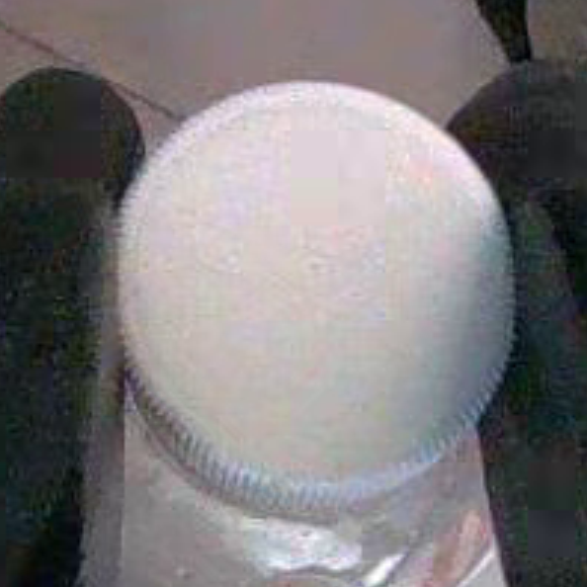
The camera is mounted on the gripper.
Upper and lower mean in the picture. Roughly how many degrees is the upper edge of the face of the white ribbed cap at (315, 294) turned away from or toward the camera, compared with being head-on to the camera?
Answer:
7° away from the camera
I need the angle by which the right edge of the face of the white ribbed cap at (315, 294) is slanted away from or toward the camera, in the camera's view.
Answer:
4° away from the camera
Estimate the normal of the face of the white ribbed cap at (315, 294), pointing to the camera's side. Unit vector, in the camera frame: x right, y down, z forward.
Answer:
[0.05, -0.13, -0.99]
